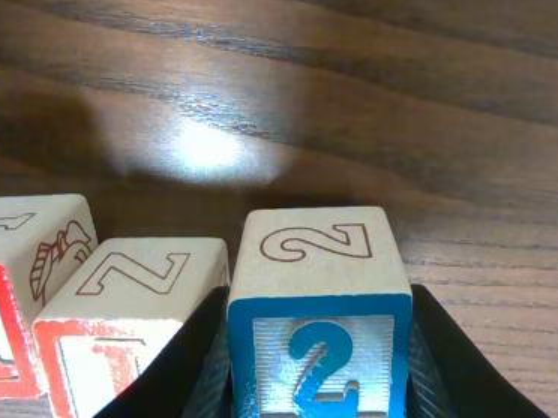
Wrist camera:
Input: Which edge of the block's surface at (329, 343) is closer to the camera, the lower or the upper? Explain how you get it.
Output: Normal (right, down, forward): (-0.05, 0.40, -0.92)
Result: upper
